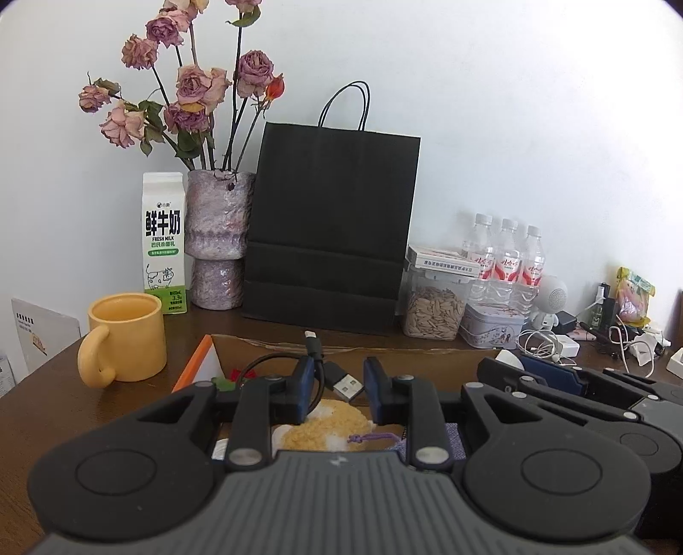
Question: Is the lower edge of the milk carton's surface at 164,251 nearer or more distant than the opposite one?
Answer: more distant

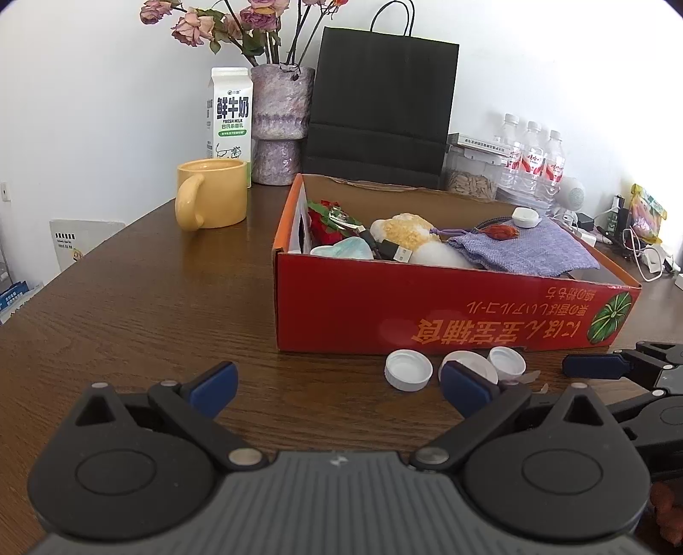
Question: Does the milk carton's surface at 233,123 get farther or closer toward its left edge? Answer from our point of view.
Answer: closer

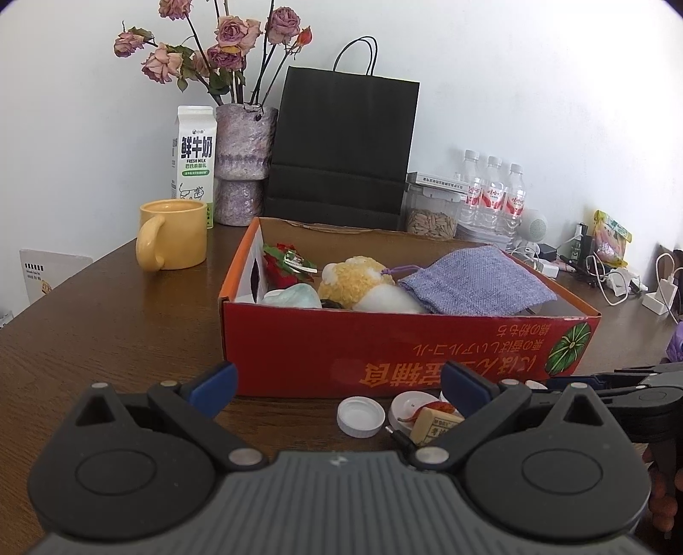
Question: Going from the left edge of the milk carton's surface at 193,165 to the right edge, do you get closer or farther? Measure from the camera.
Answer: farther

